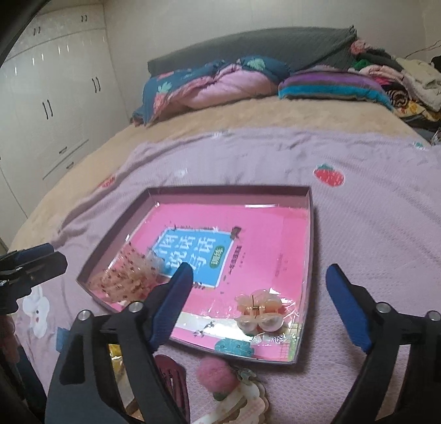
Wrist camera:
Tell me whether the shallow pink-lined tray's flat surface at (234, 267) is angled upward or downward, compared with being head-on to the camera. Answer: Up.
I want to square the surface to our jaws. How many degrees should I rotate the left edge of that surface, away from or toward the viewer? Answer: Turn it toward the viewer by 7°.
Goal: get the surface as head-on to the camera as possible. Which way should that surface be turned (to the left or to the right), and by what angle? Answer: Turn it right by 15°.
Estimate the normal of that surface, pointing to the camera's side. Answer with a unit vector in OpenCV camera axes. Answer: [-0.25, -0.75, -0.61]
